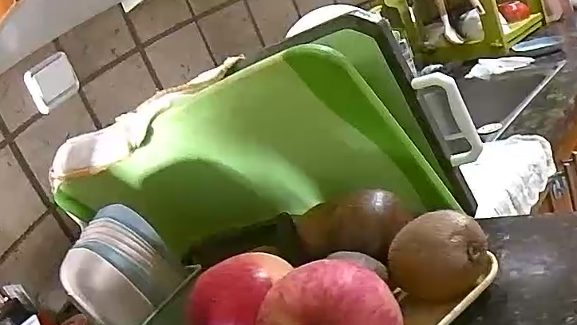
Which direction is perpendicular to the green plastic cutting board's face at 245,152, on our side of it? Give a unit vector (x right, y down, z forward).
x=-0.33, y=0.72, z=-0.61
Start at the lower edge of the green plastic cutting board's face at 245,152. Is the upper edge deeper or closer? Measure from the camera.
closer
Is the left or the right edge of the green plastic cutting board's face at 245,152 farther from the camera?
left
